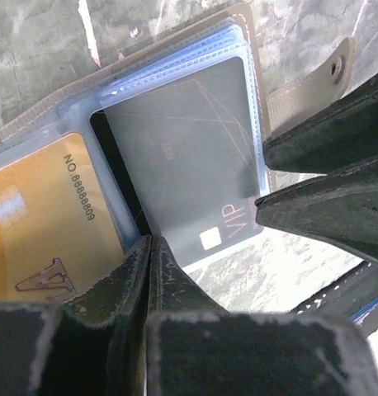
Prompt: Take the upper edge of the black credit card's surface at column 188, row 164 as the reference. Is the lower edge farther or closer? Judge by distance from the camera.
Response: Farther

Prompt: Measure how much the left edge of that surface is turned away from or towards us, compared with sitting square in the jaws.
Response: 26 degrees towards

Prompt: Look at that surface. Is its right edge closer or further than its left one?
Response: Further

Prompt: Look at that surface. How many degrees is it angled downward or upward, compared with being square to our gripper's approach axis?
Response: 23 degrees up

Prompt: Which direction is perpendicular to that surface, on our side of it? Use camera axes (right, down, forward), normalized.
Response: (0.48, 0.41, -0.77)

